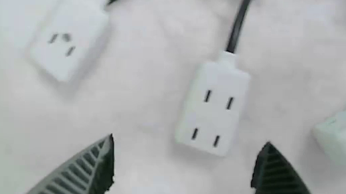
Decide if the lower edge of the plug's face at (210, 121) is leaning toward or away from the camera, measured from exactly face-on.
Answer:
away from the camera
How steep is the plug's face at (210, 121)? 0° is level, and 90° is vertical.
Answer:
5 degrees
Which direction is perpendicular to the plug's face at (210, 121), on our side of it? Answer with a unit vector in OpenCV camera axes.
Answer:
(-0.13, 0.24, -0.96)
